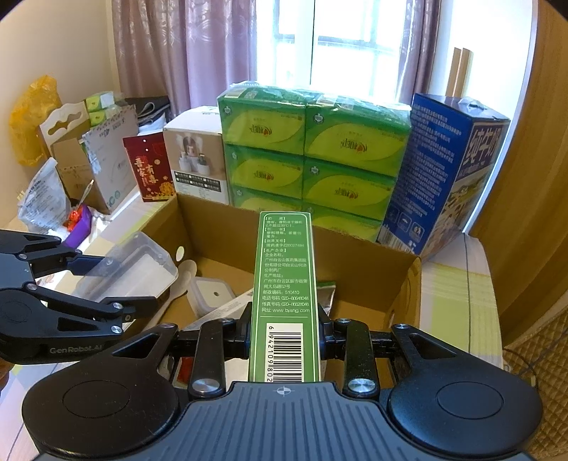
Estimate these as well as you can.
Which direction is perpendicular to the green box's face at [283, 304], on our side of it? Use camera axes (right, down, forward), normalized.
(0.00, -0.67, -0.74)
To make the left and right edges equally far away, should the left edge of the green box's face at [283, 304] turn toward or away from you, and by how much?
0°
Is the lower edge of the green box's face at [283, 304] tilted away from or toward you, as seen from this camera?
Toward
